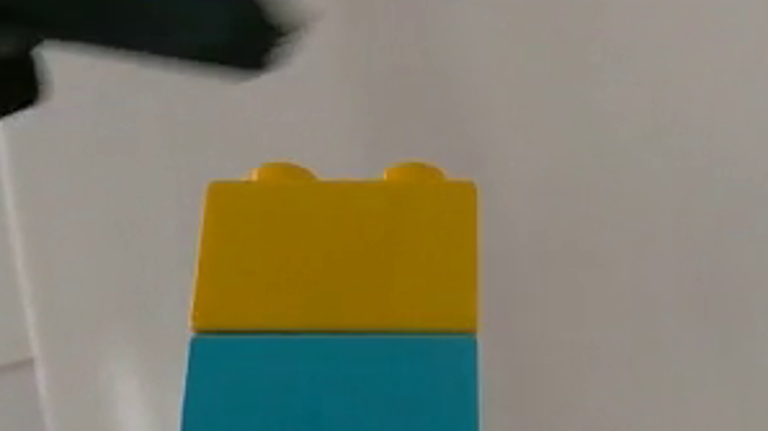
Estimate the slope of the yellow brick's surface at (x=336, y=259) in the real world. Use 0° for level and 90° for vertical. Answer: 78°
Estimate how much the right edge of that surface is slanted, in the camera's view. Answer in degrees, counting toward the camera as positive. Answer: 3
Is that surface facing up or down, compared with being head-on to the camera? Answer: Up
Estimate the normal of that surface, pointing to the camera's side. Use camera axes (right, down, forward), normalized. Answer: [-0.01, -0.49, -0.87]
